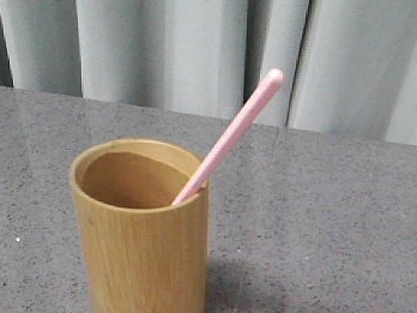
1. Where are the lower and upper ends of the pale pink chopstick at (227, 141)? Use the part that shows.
(175, 207) and (281, 71)
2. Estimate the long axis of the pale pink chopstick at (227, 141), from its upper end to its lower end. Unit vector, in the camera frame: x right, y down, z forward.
[-0.47, 0.60, 0.65]
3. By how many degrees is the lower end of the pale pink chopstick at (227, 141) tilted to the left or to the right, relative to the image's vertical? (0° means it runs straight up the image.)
to the left by 38°
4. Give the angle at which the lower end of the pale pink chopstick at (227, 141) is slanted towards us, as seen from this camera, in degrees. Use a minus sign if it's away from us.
-39
